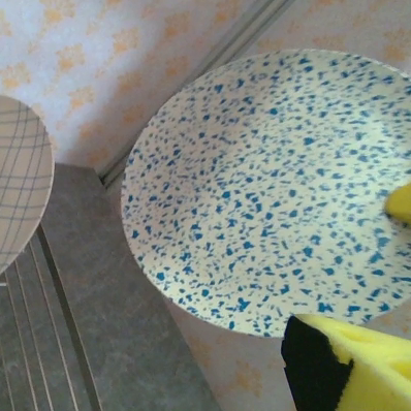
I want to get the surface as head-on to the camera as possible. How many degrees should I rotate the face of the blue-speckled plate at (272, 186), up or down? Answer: Turn it down by 25 degrees
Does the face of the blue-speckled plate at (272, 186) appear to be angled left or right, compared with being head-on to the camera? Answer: Left
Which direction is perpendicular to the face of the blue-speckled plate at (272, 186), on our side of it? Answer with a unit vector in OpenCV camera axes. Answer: x=-0.27, y=-0.37, z=-0.89
